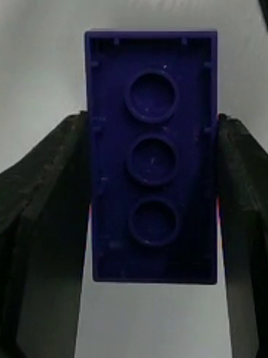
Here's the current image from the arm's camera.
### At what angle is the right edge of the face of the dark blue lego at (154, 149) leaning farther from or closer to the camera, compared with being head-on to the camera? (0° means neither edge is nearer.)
closer by 4°

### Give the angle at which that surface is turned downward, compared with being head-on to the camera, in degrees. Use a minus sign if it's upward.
10

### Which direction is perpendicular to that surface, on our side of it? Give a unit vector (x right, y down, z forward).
[-0.10, 0.22, -0.97]

